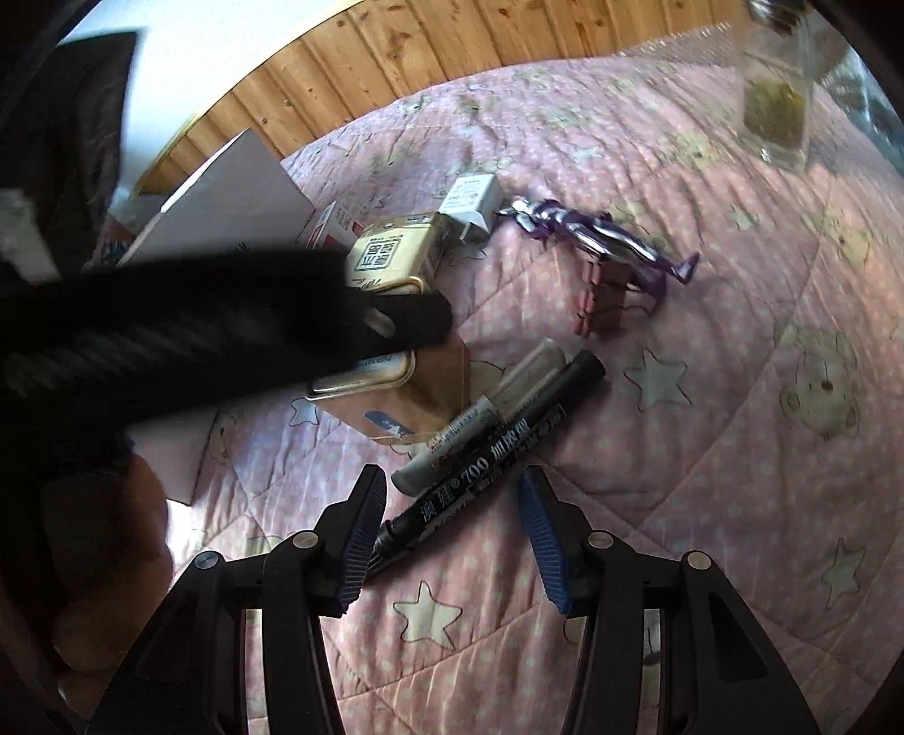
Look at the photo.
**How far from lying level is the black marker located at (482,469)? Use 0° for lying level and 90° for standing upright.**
1 degree

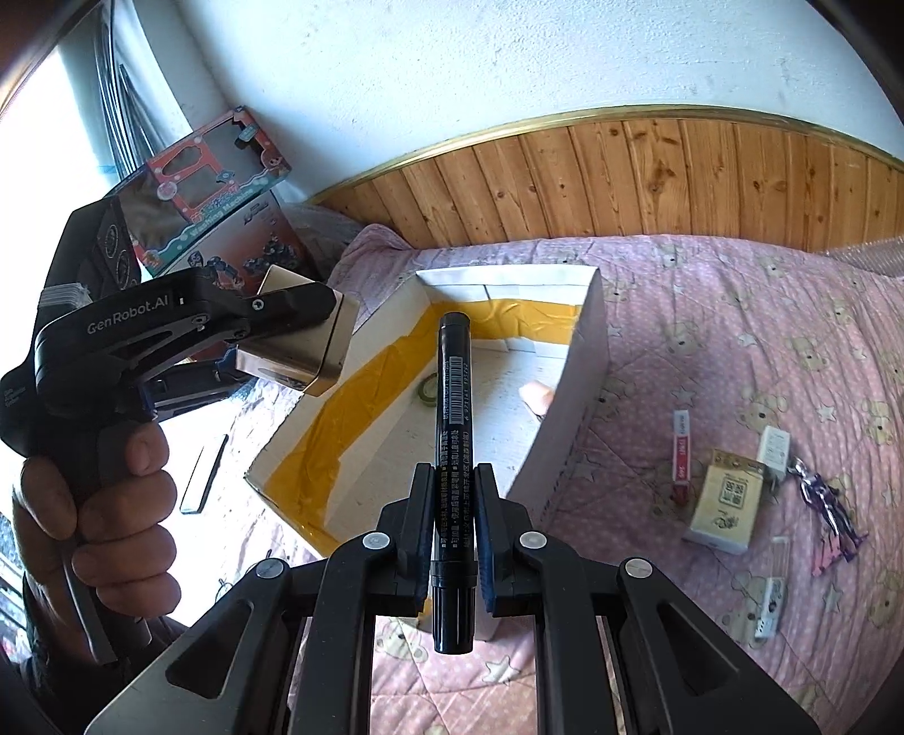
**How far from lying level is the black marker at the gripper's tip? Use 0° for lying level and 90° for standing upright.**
15 degrees

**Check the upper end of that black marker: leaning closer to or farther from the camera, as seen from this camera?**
farther from the camera

